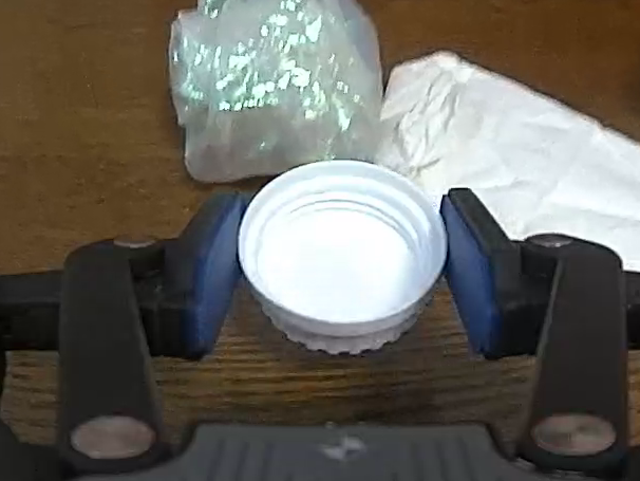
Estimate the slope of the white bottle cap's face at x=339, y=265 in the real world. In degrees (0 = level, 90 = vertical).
9 deg
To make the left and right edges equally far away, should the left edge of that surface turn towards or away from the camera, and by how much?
0 deg
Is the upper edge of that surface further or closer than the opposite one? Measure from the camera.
Further
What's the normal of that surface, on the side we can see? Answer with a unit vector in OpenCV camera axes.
(-0.02, -0.57, -0.82)
